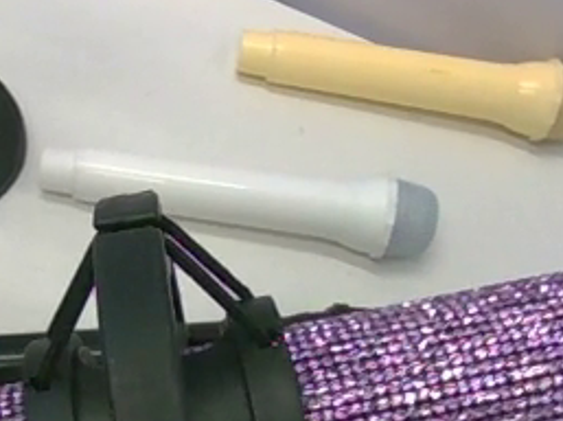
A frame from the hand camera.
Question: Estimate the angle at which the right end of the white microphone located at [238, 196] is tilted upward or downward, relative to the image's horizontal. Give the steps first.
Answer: Ends: right [434, 231]; left [40, 161]
Result: 10 deg down

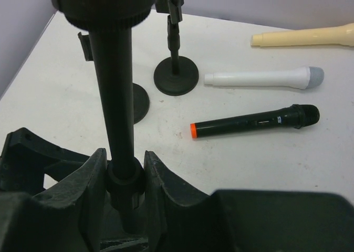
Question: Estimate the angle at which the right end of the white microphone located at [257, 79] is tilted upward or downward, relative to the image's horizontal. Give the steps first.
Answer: Ends: right [323, 77]; left [204, 80]
Result: 1 deg up

